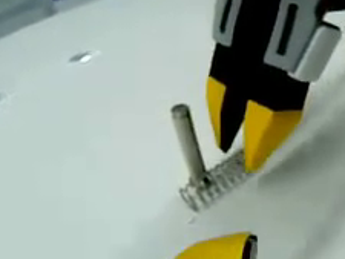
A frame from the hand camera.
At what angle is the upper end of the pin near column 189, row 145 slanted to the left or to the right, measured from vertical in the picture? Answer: 17° left.
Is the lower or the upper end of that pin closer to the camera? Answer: Upper.
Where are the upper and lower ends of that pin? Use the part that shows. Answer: column 177, row 104 and column 202, row 185
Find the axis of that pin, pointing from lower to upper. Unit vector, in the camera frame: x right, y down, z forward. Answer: [-0.24, -0.80, -0.55]
